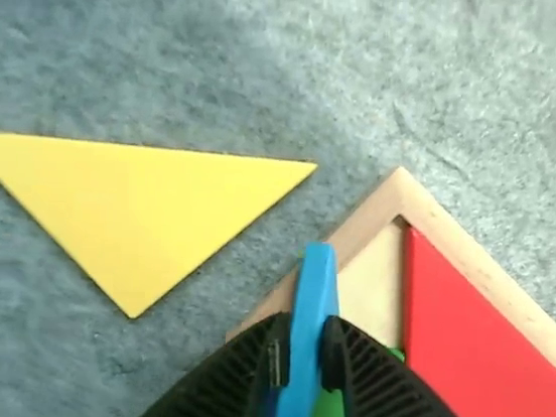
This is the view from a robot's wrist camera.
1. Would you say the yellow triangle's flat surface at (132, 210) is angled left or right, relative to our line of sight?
left
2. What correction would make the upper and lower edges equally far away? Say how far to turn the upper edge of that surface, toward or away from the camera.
turn it away from the camera by 7 degrees
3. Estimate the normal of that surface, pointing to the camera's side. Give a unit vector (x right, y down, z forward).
[-0.08, 0.11, -0.99]
